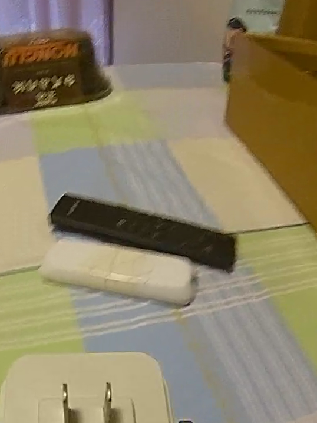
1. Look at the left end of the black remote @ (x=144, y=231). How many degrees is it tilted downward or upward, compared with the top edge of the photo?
14° upward
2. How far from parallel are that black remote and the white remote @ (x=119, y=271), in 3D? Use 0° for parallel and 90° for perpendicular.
3°
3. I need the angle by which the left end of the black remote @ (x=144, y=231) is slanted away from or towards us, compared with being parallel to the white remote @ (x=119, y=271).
0°
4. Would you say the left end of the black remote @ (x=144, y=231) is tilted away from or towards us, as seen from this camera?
away from us
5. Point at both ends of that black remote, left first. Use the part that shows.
(x=50, y=209) and (x=237, y=255)
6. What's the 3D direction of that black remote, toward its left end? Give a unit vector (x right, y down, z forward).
[-0.97, -0.23, 0.12]
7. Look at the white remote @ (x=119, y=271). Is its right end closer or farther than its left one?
closer
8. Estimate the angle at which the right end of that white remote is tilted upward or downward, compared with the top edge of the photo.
12° downward
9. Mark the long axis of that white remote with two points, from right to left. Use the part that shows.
(x=197, y=288) and (x=41, y=254)
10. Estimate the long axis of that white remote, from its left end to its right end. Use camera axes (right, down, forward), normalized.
[0.97, 0.19, -0.12]
